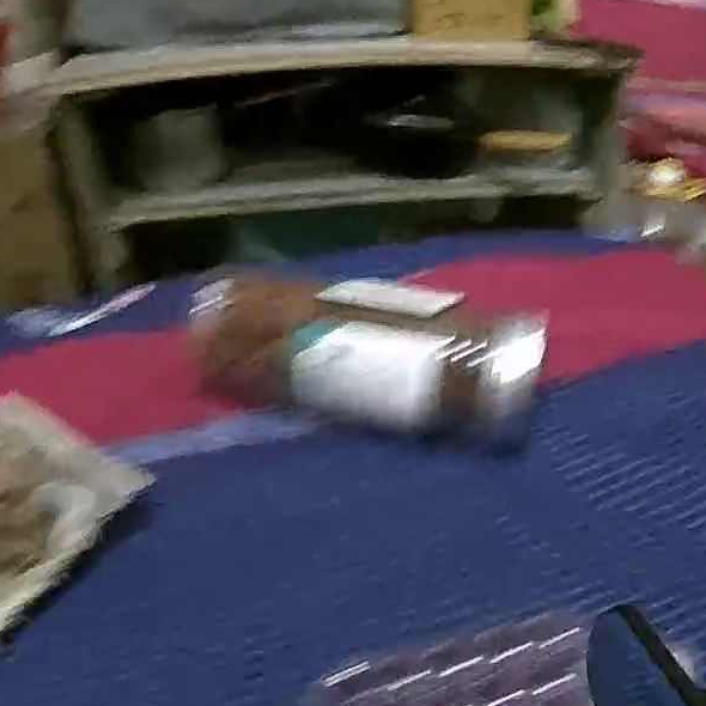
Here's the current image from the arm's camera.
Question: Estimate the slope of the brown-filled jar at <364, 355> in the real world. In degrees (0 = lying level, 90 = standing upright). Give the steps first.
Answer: Ends: right <539, 385>; left <189, 327>
Axis, left to right (right, down, forward): (0.93, 0.15, -0.33)
Up: (-0.02, -0.82, -0.57)
Result: 3 degrees

